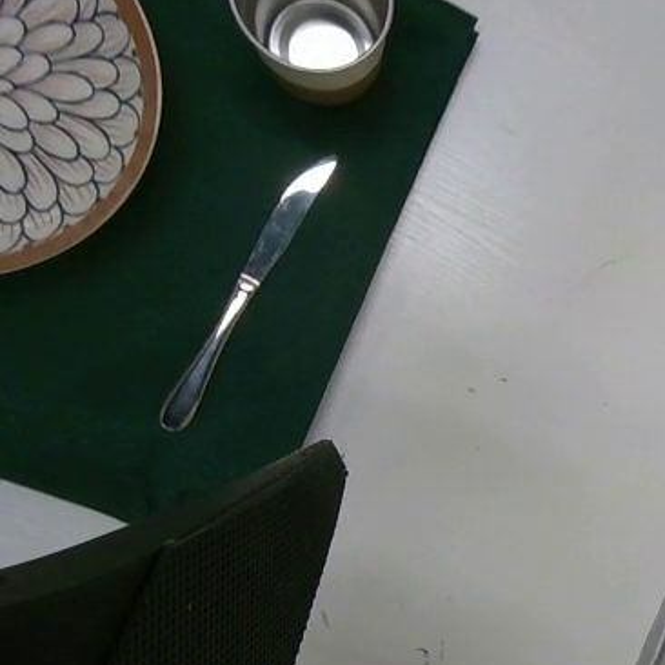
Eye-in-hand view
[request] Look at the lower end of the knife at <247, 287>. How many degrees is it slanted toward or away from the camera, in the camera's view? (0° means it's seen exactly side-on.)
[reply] 2 degrees toward.
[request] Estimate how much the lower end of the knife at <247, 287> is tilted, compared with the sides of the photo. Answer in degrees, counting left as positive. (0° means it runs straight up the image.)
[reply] 30
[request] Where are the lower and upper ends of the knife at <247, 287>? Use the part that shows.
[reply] <166, 429> and <325, 150>
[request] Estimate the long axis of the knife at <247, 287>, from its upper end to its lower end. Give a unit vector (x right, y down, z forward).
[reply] [-0.47, 0.88, -0.03]
